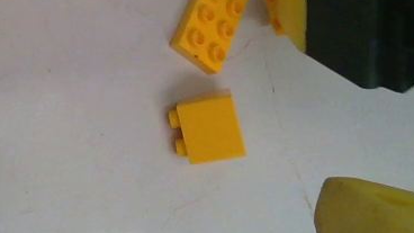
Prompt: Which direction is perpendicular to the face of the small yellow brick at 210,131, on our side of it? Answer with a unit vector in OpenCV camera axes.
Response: [0.24, 0.20, -0.95]

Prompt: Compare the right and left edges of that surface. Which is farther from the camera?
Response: The right edge

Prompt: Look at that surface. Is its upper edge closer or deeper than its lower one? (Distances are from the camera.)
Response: Closer

